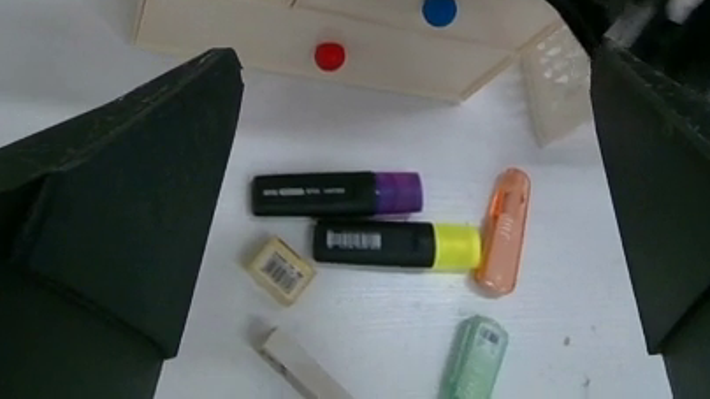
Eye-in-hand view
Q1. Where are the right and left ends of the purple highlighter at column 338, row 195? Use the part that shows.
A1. column 422, row 194 and column 251, row 196

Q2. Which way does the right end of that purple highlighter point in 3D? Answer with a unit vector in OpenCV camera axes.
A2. [0.95, 0.00, 0.30]

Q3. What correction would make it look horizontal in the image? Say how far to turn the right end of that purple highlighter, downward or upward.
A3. turn it 1° down

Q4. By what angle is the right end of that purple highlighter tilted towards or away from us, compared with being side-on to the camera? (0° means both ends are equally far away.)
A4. 17° away

